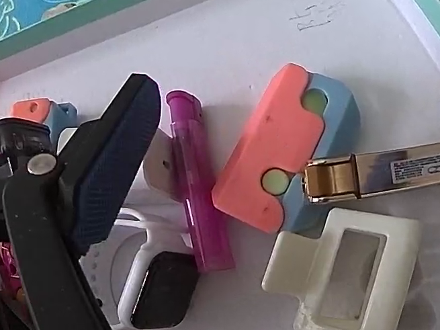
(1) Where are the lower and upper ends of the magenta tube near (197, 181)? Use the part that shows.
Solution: (216, 271) and (182, 89)
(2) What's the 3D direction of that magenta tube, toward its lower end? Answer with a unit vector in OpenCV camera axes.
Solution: (0.17, 0.94, -0.30)
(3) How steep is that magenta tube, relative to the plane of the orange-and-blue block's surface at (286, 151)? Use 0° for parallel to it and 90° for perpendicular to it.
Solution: 2°
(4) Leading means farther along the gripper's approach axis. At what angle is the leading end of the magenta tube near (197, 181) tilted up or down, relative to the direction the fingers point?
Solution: 32° up
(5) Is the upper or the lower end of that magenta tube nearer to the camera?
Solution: lower
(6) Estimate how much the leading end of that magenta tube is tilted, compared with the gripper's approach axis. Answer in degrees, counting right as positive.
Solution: -18
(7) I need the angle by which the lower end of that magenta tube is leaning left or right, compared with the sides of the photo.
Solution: 10° right
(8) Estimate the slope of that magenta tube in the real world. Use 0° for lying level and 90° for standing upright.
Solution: 1°
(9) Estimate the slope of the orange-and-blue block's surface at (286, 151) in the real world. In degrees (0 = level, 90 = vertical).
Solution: 4°
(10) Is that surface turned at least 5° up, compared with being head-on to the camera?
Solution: yep
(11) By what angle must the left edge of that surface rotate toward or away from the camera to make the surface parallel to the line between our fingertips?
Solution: turn it 4° toward the camera
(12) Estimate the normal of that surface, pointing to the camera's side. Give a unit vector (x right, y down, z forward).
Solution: (-0.24, -0.21, -0.95)
